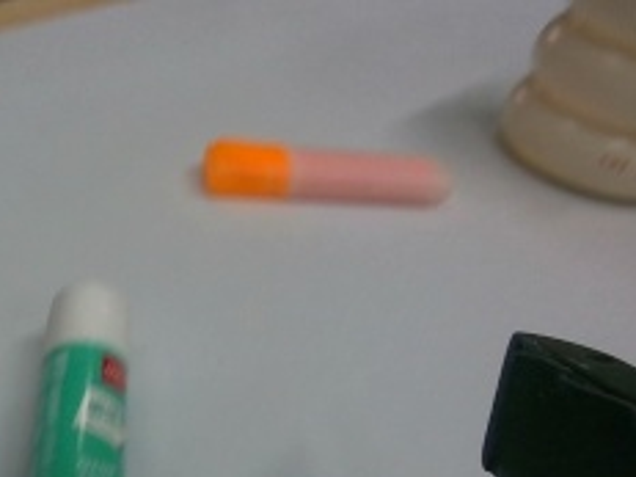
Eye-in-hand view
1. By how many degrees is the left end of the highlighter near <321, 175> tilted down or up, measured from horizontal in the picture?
4° up.
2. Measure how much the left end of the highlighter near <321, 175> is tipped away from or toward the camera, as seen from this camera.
24° toward the camera.
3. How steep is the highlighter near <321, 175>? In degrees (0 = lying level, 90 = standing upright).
2°.
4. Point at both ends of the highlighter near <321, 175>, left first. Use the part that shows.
<204, 167> and <450, 184>
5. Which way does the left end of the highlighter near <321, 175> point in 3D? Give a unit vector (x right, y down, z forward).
(-0.91, -0.07, -0.40)
